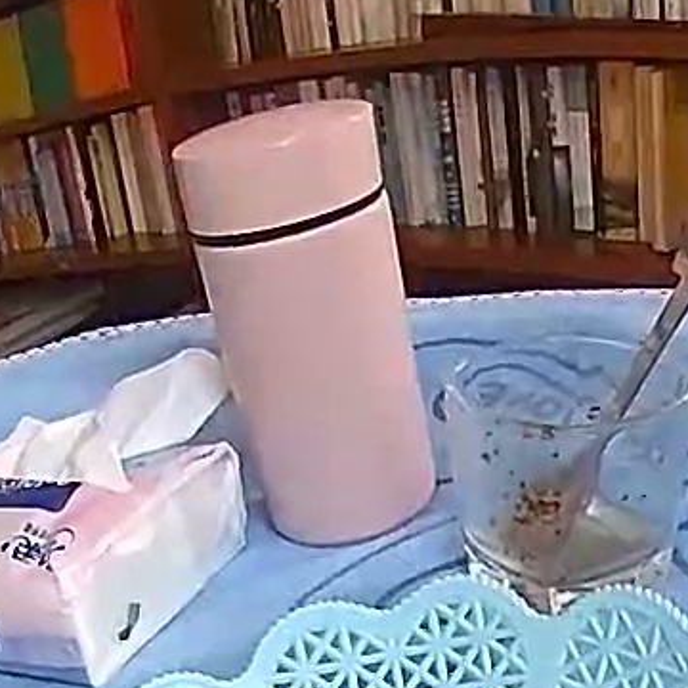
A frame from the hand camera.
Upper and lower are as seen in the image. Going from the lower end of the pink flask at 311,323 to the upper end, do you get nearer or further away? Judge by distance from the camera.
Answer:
nearer
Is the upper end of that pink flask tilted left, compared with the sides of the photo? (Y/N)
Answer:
Y
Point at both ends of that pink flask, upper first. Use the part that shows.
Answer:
266,111 and 361,538
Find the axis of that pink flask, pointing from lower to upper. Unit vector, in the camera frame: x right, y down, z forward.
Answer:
(-0.20, -0.88, -0.42)
